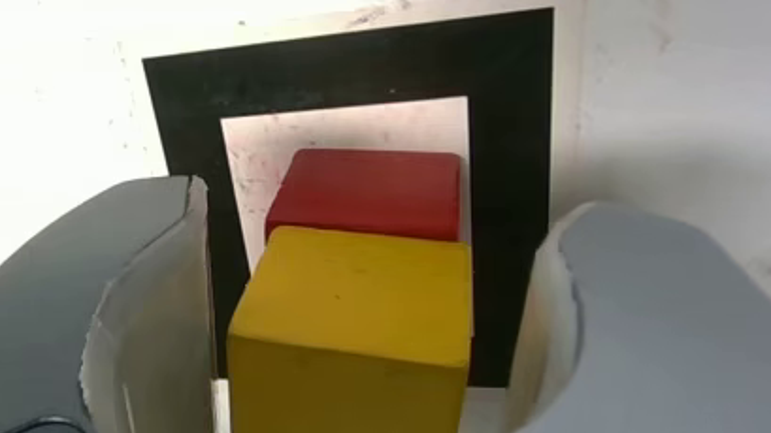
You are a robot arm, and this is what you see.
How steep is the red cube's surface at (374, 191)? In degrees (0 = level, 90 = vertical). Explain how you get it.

Normal (right, down, forward): x=0.03, y=-0.87, z=-0.49
Up: x=-0.08, y=0.47, z=-0.88
Result: 89°

